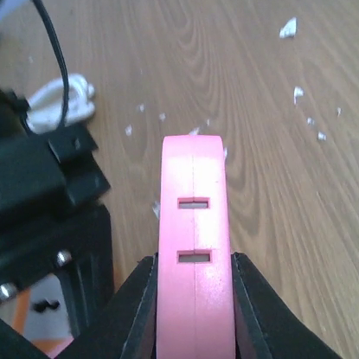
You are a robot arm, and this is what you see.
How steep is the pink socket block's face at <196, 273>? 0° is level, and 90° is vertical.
26 degrees
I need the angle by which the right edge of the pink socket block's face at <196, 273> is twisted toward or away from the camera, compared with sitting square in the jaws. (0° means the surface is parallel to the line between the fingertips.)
2 degrees away
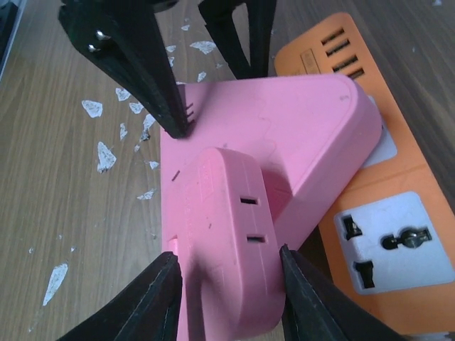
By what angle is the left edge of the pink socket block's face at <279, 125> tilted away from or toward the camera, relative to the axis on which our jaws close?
41 degrees away
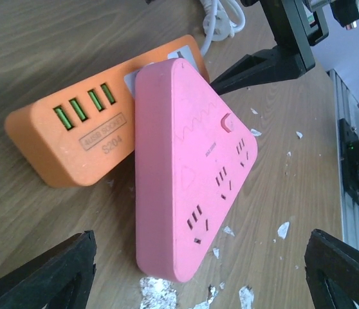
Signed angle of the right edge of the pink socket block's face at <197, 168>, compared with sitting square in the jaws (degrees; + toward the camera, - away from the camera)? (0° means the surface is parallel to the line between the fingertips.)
-56
